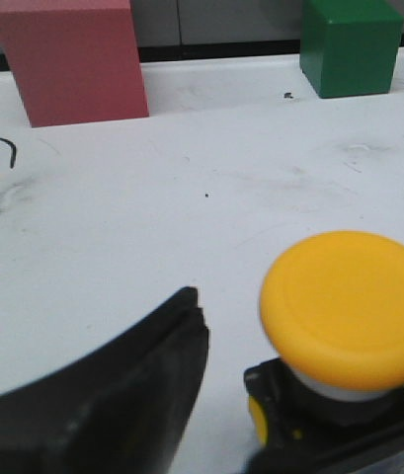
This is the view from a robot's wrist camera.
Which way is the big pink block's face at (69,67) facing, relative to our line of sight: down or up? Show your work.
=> Normal (right, down, forward): (0.14, 0.70, -0.70)
Result: Down
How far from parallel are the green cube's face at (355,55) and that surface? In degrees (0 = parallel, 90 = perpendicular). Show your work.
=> Normal (right, down, forward): (0.09, 0.71, -0.70)
Other normal: (0.14, 0.70, -0.70)
Result: 3°
